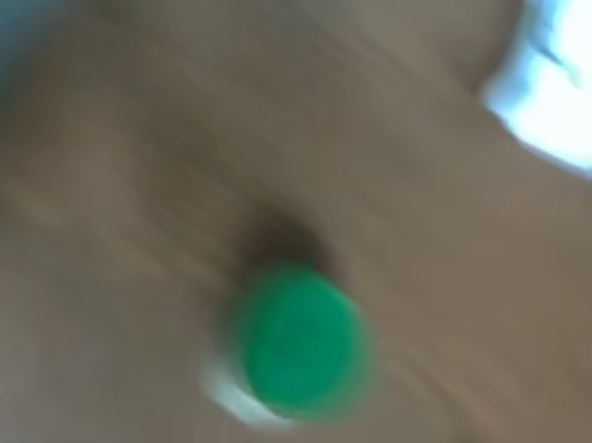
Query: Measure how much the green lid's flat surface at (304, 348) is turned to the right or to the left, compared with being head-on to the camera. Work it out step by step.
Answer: Normal (right, down, forward): (0.31, -0.21, -0.93)
Result: 19° right
